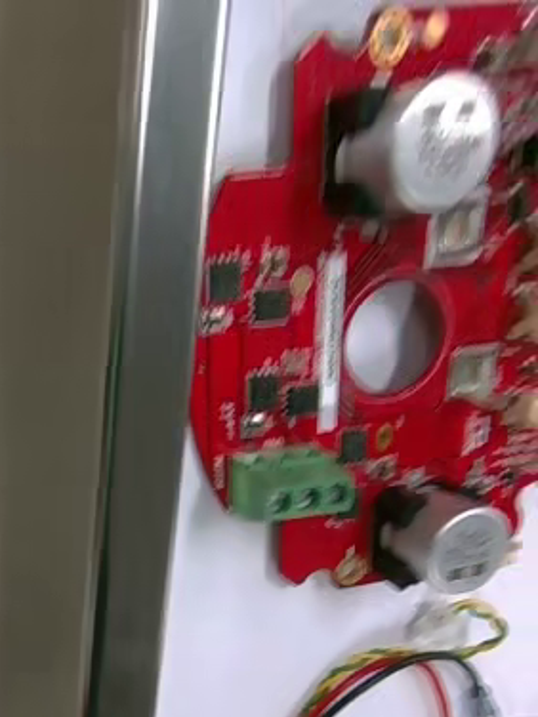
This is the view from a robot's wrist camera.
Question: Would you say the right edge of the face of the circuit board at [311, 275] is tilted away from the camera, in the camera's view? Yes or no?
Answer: Yes.

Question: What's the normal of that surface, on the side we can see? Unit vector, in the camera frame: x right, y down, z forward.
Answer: (0.47, 0.07, -0.88)

